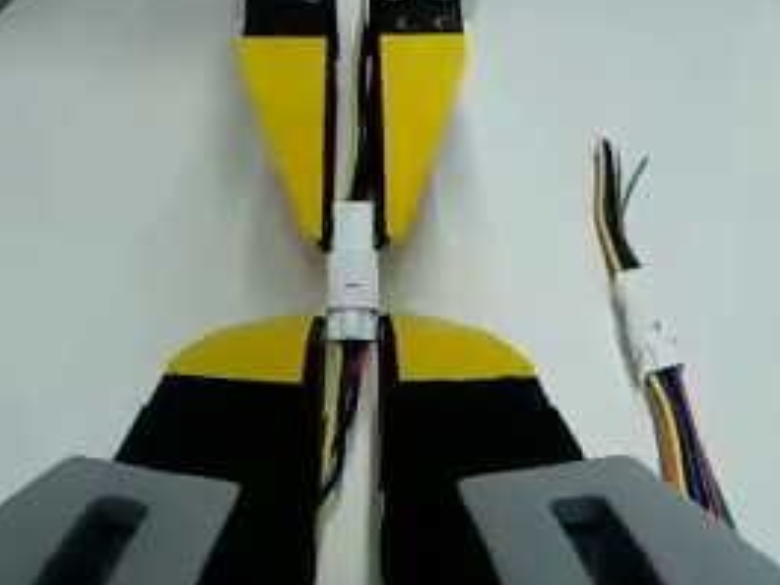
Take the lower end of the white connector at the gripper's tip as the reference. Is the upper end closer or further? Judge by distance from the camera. further
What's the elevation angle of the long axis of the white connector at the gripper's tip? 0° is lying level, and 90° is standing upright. 26°
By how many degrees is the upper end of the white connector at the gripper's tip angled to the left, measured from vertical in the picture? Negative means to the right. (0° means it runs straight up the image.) 0
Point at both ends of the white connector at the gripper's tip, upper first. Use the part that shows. (353, 202) and (352, 341)
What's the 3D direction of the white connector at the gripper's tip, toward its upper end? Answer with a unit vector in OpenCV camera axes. [-0.02, -0.98, 0.21]
